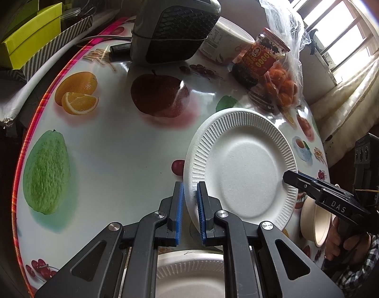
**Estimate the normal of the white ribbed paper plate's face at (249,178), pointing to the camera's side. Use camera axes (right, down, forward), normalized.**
[0.28, -0.27, -0.92]

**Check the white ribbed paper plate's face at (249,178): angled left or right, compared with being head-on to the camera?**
Right

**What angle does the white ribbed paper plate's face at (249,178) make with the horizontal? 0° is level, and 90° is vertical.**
8°

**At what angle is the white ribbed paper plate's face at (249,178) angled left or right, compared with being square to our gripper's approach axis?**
Right by 18°

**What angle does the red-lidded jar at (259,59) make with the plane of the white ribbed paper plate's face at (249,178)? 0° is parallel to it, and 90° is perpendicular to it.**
82°

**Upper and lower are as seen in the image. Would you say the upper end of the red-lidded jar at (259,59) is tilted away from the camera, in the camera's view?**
Nope

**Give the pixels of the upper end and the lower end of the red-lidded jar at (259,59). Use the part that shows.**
(278,37) and (239,82)

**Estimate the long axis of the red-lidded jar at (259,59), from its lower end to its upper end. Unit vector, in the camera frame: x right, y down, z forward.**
[0.35, -0.37, -0.86]

